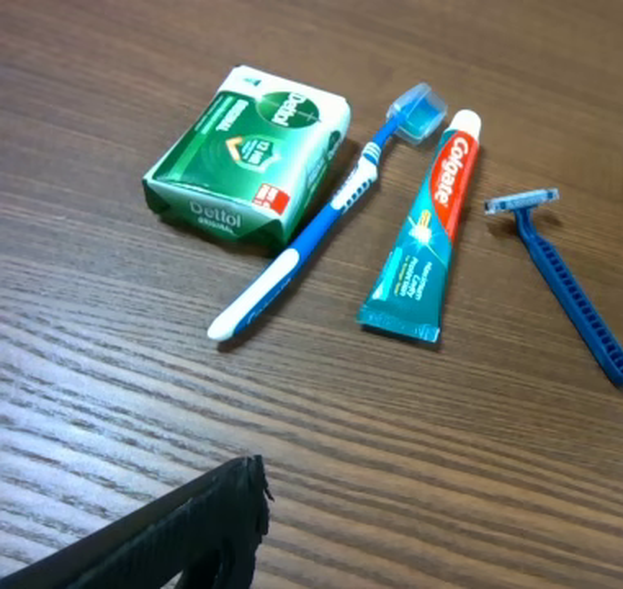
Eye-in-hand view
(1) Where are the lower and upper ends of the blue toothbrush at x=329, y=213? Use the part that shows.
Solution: x=221, y=345 and x=431, y=89
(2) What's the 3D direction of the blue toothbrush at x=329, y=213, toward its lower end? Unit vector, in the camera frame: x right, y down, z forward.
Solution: x=-0.50, y=0.72, z=-0.48
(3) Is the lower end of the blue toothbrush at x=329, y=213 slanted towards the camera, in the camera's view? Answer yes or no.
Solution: yes
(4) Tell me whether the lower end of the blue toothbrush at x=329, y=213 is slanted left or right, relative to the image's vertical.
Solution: left
